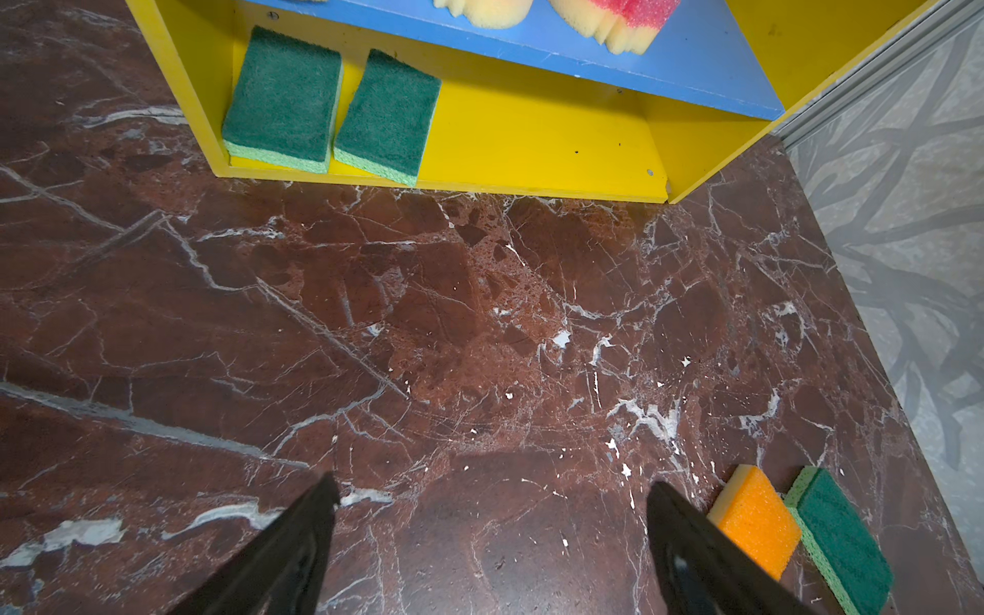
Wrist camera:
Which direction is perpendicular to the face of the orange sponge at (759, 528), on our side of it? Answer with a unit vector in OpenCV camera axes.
x=0.34, y=-0.35, z=-0.87
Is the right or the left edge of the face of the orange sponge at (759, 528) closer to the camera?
the left edge
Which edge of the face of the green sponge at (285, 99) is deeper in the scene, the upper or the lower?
the upper edge
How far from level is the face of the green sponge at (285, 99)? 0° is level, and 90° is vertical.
2 degrees
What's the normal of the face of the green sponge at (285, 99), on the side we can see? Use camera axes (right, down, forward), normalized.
x=0.35, y=-0.32, z=-0.88
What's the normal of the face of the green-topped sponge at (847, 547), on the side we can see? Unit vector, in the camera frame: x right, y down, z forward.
x=0.32, y=-0.34, z=-0.88
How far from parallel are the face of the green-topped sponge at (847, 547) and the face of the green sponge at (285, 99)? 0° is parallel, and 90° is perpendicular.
2 degrees
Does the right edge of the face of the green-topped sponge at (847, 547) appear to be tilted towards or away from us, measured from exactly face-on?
away from us
